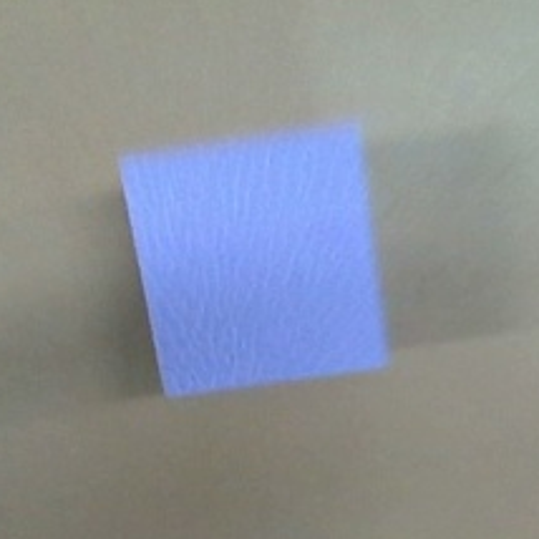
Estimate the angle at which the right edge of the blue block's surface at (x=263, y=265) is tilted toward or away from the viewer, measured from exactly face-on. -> toward the viewer by 6°
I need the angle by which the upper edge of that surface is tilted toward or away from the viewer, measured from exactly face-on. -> toward the viewer by 5°
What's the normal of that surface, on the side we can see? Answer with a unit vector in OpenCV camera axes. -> x=-0.09, y=0.09, z=-0.99
